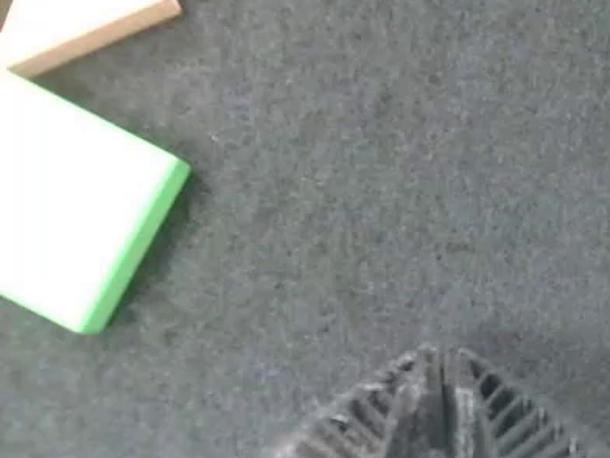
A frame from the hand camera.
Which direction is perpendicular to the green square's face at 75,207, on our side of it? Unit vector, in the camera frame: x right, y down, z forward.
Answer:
[-0.18, -0.12, -0.98]
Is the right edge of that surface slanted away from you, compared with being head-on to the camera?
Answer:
No
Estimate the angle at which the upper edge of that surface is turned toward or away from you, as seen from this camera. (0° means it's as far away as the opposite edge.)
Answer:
9 degrees away
